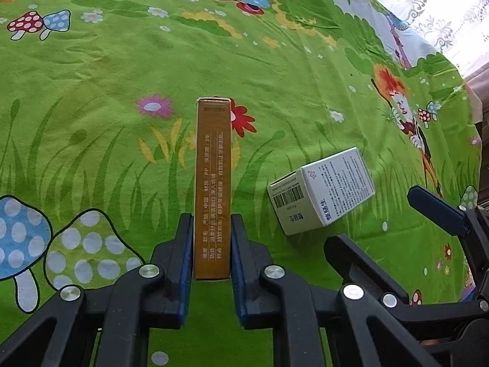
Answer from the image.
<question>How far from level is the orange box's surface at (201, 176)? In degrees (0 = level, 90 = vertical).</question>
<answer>18 deg</answer>
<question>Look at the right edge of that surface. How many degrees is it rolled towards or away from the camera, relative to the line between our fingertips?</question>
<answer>3 deg away from the camera</answer>
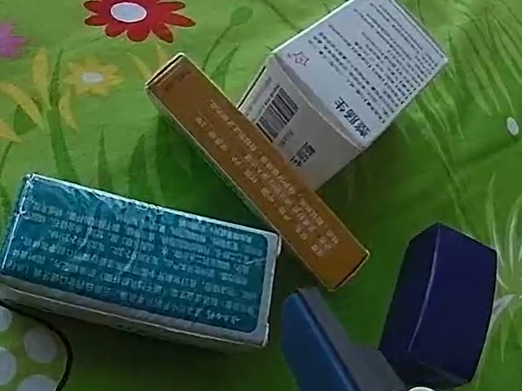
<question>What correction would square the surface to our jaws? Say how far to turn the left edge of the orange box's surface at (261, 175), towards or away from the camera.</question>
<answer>turn it 11 deg towards the camera</answer>
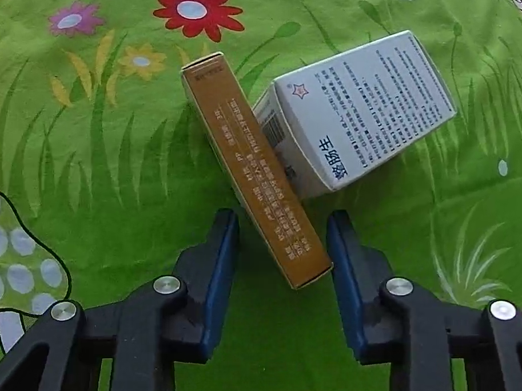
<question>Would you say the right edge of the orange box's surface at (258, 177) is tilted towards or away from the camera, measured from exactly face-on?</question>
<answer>away from the camera</answer>
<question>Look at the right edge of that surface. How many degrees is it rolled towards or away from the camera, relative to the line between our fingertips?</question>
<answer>18 deg away from the camera</answer>
